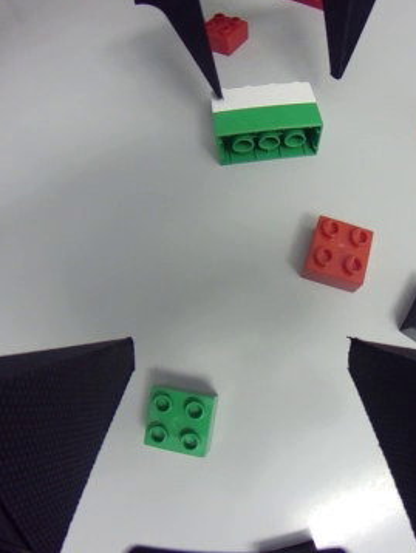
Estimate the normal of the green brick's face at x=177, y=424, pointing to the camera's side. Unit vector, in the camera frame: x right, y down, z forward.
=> (-0.13, -0.29, -0.95)
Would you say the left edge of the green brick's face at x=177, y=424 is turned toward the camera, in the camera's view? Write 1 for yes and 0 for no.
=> 0
